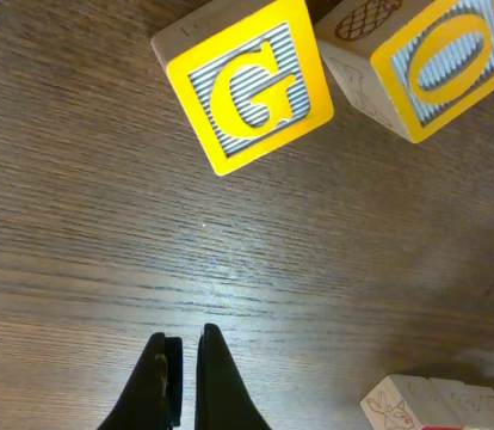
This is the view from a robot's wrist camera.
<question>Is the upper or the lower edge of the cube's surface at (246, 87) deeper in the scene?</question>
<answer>lower</answer>
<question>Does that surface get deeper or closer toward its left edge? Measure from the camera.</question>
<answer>closer</answer>
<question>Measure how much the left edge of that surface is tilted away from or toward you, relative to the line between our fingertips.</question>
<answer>toward by 9 degrees</answer>
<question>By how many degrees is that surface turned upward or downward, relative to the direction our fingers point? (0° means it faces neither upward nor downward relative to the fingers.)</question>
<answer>down by 6 degrees</answer>
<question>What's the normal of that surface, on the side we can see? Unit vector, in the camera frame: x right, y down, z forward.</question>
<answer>(0.30, 0.53, -0.80)</answer>
